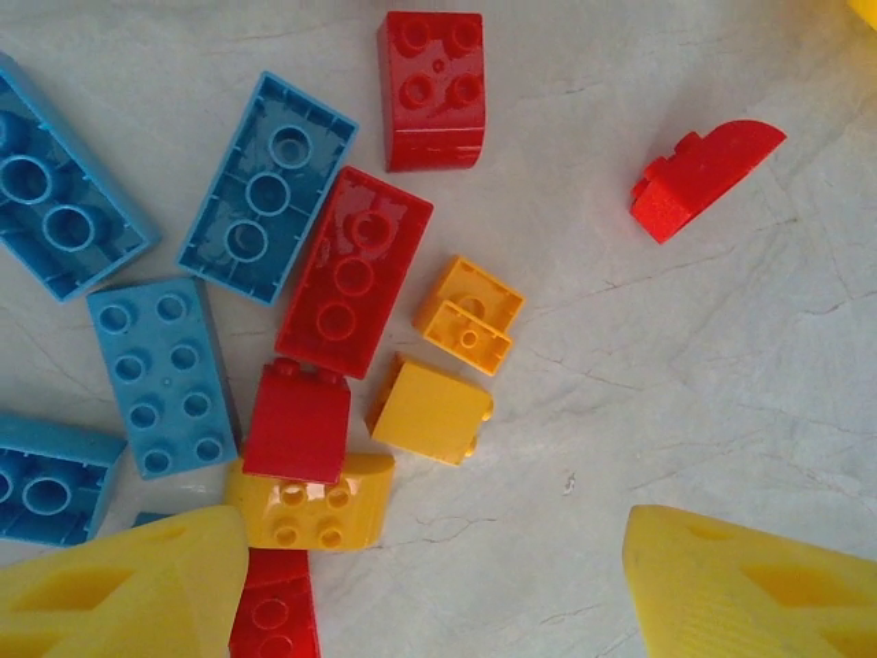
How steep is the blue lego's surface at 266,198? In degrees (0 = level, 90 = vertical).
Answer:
2 degrees
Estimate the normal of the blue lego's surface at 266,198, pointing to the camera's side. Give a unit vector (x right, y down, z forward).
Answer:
x=0.24, y=0.22, z=-0.95
